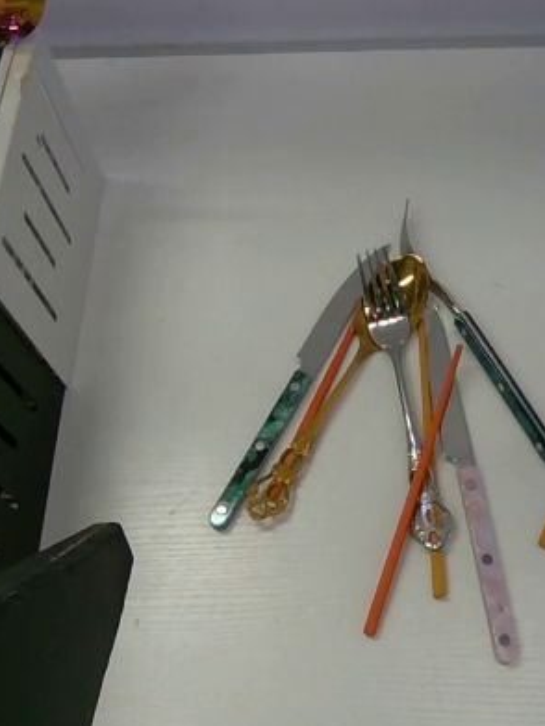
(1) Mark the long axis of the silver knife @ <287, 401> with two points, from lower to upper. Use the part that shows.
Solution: <215, 529> and <360, 273>
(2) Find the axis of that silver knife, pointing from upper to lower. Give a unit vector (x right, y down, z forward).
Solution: [-0.46, 0.78, -0.42]
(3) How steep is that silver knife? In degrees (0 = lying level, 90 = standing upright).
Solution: 2 deg
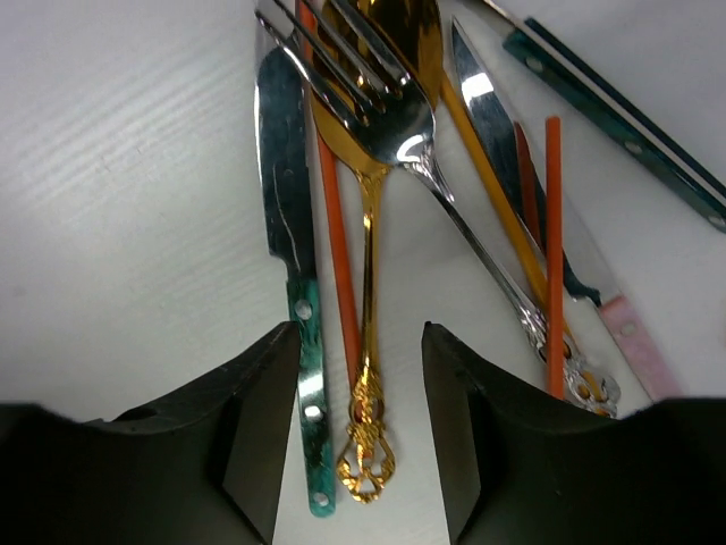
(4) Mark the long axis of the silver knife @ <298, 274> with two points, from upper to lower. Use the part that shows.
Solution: <269, 30> and <328, 515>
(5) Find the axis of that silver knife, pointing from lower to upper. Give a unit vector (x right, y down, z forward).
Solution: [-0.07, -0.95, -0.30]
